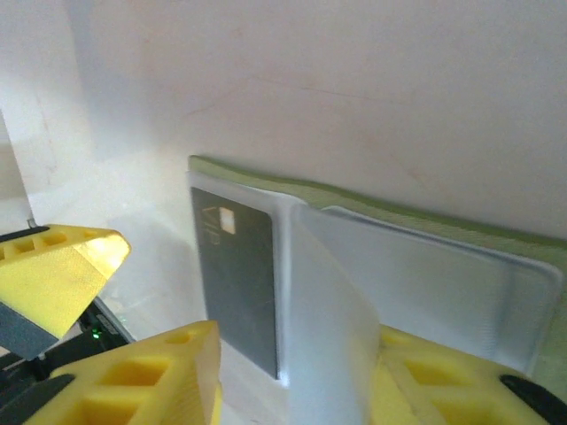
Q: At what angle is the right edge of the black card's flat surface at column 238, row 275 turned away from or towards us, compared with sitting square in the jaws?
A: towards by 43 deg
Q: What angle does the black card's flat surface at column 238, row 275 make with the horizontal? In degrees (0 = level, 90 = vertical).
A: 0 deg
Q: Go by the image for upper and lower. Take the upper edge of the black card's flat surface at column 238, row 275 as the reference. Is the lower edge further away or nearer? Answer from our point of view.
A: further away
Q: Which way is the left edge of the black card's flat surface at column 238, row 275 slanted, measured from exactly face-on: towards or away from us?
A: away
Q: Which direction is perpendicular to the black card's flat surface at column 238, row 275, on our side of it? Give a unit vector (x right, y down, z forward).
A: x=-0.68, y=0.30, z=-0.67
